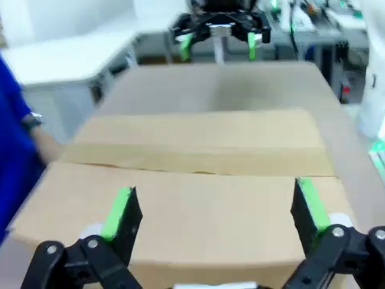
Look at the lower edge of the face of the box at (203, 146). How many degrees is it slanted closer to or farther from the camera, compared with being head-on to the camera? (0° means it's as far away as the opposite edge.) 52° closer
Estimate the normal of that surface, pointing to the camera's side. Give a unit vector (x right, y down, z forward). (-0.10, -0.79, -0.60)
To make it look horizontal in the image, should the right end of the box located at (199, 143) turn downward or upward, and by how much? 0°
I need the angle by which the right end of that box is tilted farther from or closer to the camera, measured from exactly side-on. 12° closer
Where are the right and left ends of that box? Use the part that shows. (334, 141) and (63, 139)
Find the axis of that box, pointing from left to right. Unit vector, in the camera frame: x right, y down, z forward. (0.98, 0.01, -0.18)
